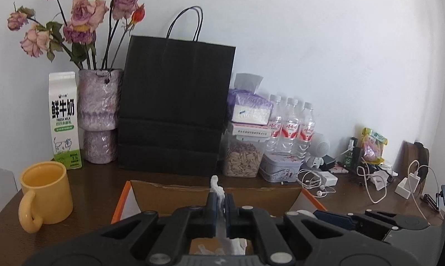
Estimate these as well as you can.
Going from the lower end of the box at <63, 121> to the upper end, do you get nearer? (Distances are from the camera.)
Yes
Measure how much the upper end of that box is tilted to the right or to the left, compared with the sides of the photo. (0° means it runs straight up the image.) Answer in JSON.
{"direction": "left", "degrees": 5}
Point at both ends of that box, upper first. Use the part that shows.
<62, 72> and <70, 169>
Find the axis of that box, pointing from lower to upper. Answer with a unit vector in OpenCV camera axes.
x=0.10, y=-0.96, z=-0.27
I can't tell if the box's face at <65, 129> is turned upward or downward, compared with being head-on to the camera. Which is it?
Down
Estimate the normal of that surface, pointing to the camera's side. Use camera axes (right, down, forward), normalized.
x=0.74, y=0.27, z=-0.62
